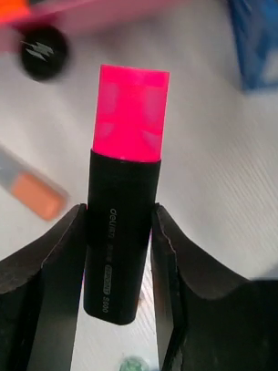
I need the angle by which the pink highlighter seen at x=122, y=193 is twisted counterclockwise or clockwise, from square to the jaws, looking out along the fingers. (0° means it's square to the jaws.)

7 deg clockwise

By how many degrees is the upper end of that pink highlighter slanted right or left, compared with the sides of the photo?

6 deg right

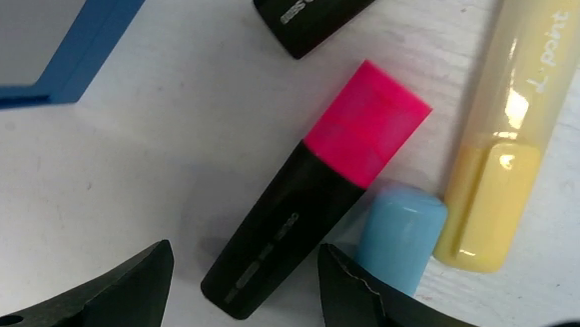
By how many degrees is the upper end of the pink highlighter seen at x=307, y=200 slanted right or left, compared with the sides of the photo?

40 deg right

